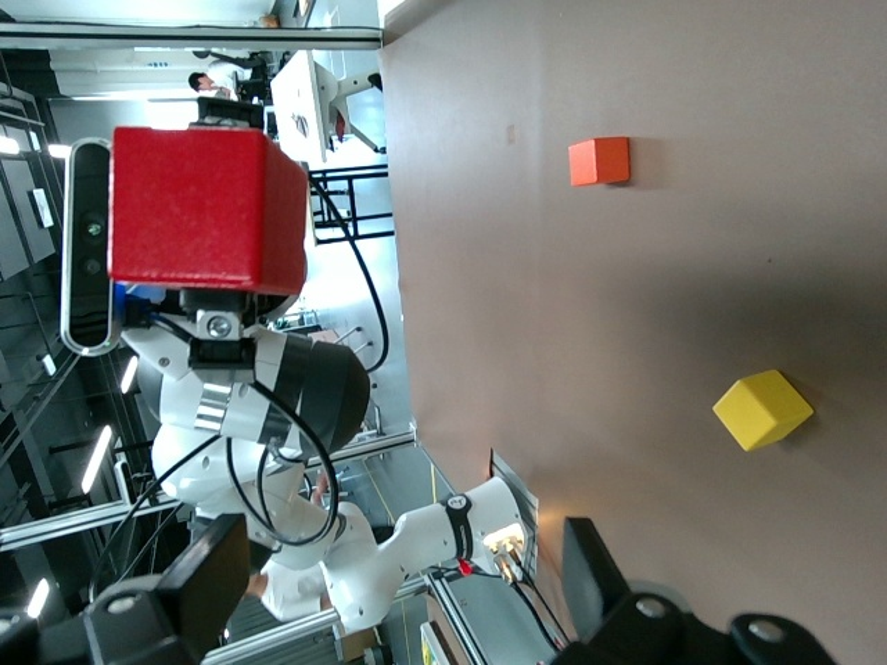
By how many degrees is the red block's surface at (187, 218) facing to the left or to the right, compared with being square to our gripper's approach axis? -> 1° left
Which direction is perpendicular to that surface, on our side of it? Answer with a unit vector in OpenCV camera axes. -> (-0.02, 0.03, -1.00)
